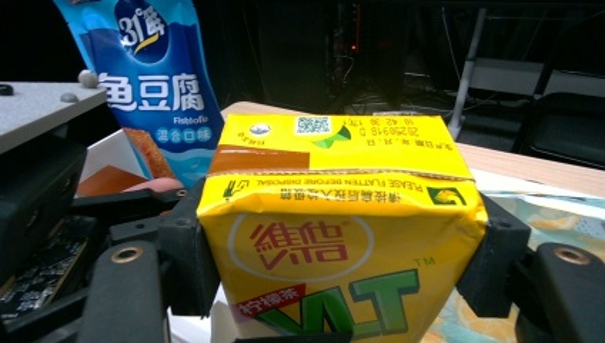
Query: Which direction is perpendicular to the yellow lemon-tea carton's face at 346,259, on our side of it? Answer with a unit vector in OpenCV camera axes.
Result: (-0.03, 0.55, -0.83)
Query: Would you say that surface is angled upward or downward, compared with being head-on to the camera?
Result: down
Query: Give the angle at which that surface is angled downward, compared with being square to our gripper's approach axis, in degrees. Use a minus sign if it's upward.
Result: 16
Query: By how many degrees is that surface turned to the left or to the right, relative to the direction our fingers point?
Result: left by 2 deg
